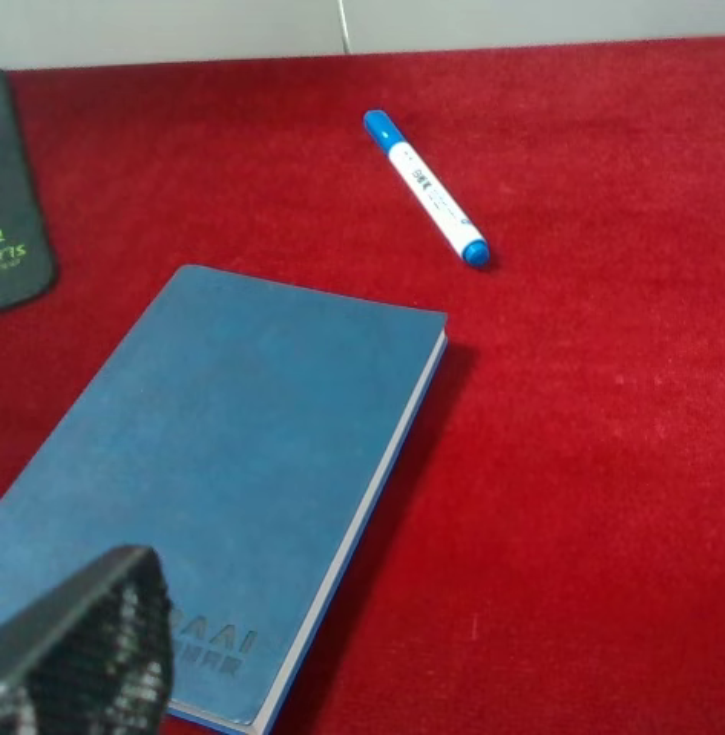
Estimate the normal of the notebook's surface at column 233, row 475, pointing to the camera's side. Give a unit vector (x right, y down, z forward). x=-0.16, y=-0.64, z=-0.75
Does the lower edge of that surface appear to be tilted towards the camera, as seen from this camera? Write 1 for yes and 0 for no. 1
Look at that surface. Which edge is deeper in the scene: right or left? left
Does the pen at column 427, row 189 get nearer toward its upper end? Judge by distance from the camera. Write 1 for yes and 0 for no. 0
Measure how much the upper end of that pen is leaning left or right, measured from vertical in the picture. left by 37°
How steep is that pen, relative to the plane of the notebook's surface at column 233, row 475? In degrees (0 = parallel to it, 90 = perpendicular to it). 1°
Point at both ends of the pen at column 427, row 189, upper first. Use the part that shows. column 368, row 111 and column 484, row 264
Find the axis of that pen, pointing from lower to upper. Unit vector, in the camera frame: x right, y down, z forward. x=-0.38, y=-0.67, z=0.63
